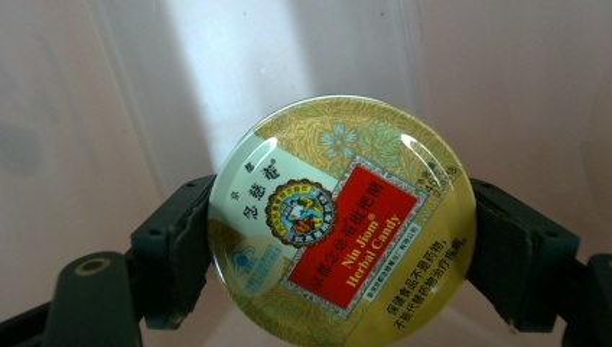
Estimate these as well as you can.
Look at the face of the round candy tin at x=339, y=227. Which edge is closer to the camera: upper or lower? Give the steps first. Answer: Normal (right, down, forward): [-0.05, 0.18, -0.98]
Result: upper
